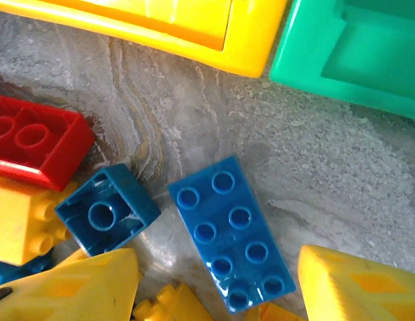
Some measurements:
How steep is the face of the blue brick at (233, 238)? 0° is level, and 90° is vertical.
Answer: 3°
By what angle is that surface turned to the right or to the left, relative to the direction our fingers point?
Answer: 5° to the left
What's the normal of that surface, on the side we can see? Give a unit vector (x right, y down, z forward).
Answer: x=-0.11, y=0.06, z=-0.99
